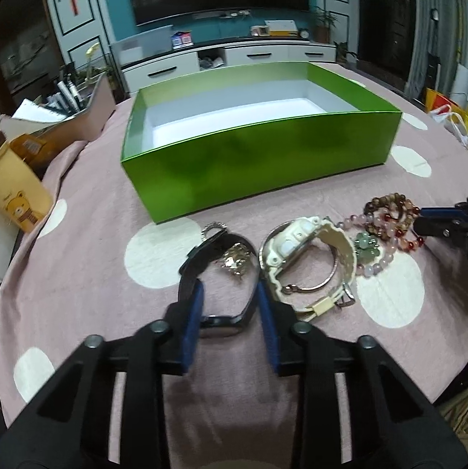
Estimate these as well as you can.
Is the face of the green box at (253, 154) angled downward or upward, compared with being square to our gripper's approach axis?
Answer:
downward
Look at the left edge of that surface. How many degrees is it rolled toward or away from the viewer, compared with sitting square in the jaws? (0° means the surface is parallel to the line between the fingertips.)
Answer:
toward the viewer by 16 degrees
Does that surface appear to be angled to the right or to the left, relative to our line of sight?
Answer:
to the right
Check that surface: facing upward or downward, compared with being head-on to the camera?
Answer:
downward
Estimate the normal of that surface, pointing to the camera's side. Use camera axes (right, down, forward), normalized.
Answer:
(0.28, 0.79, -0.55)
